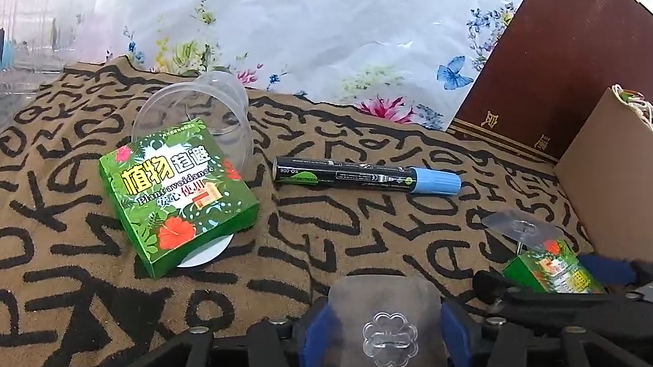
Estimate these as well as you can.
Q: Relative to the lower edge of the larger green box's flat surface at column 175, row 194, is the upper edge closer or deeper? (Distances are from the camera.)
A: Deeper
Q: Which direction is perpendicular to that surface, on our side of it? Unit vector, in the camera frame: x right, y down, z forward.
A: (0.37, -0.53, -0.76)
